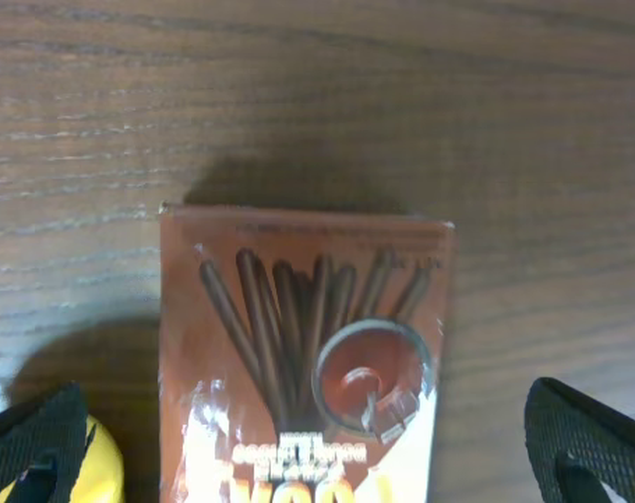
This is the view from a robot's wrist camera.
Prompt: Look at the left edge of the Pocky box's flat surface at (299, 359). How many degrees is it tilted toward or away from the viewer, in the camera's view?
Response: Toward by 5°.

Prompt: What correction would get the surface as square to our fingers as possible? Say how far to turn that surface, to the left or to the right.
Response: Turn it left by 6°.

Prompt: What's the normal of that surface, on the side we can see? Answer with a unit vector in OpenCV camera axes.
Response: x=0.13, y=0.07, z=-0.99

